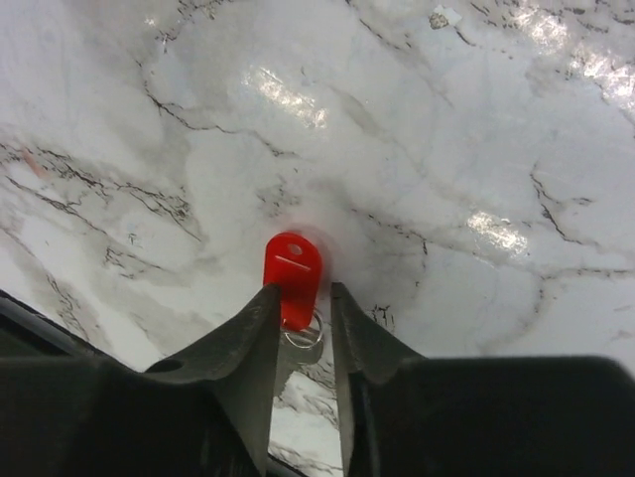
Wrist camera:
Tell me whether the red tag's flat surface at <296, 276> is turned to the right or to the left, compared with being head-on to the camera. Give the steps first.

Normal (right, down, forward): [-0.25, 0.41, -0.88]
Result: Left

